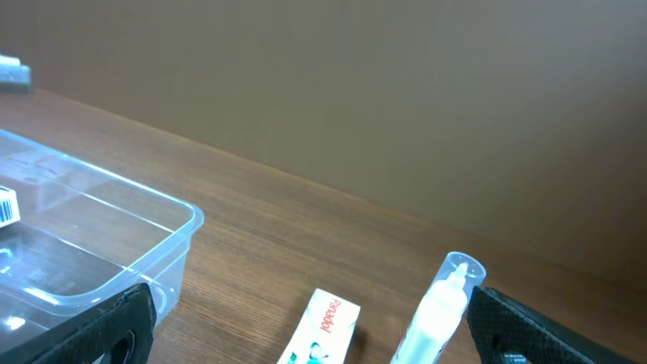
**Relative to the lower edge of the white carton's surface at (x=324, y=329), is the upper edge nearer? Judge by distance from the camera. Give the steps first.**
Normal (right, down, forward): (0.26, -0.90, -0.36)
Result: No.

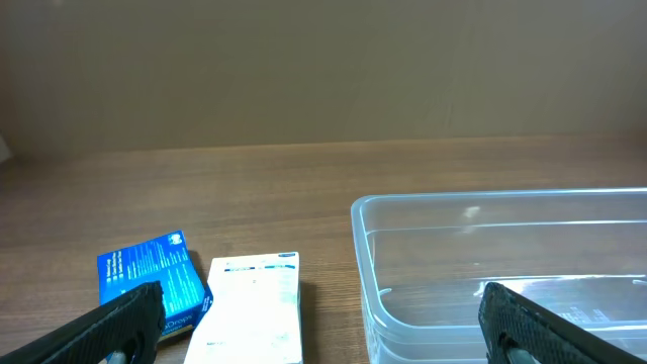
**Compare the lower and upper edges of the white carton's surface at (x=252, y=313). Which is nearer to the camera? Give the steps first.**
Normal (right, down, forward): (-0.03, -0.86, -0.51)
Result: Lower.

